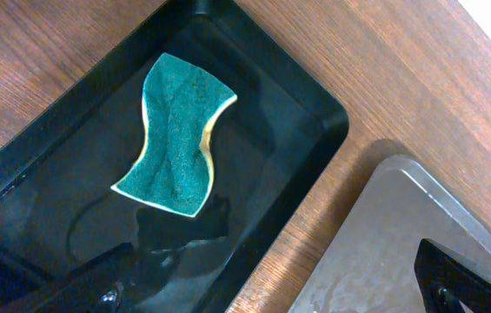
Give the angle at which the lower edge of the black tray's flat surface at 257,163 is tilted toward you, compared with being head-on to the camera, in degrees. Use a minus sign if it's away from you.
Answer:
4
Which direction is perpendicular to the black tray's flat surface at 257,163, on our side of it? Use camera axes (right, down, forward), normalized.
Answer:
(0.23, -0.09, -0.97)
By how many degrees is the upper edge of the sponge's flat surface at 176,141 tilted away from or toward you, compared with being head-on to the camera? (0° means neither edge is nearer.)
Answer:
Away by 8°
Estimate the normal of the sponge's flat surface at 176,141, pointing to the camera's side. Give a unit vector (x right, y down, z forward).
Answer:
(0.23, -0.09, -0.97)
